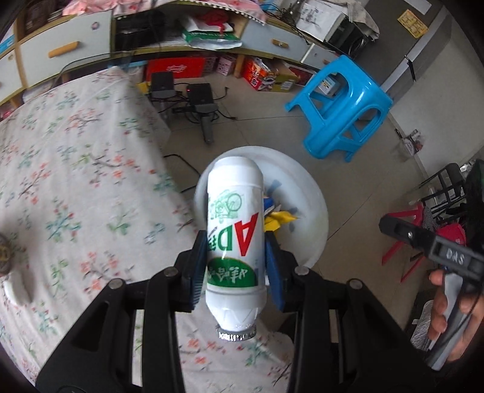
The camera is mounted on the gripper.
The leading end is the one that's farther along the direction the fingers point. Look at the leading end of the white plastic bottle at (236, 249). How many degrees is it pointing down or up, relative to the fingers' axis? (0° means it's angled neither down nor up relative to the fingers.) 57 deg up.
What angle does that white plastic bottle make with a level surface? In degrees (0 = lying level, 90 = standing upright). 9 deg.
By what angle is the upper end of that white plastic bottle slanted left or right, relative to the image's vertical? 0 deg.
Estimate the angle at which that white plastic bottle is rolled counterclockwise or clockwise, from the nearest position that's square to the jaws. 0 deg.
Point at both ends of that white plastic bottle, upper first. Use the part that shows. (236, 156) and (235, 340)
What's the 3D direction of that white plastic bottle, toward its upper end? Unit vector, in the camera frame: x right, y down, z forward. (-0.01, -0.96, 0.27)
